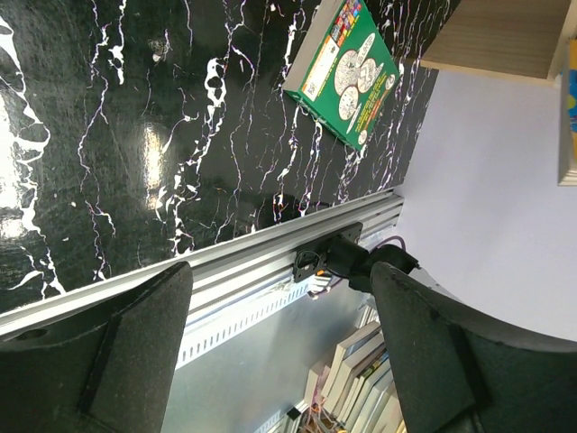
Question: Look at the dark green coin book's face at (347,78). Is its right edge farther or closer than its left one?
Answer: Farther.

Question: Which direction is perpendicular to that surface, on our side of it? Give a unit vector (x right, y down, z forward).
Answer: x=0.73, y=0.42, z=-0.54

